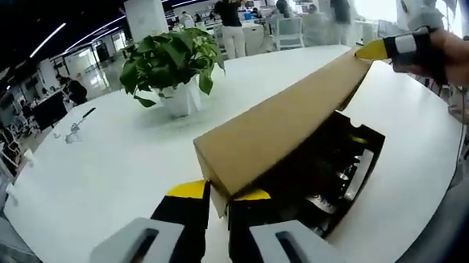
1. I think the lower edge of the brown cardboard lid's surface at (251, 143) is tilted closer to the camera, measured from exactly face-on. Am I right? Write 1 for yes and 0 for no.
1
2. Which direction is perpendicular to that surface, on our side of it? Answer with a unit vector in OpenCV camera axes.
(-0.11, -0.56, -0.82)
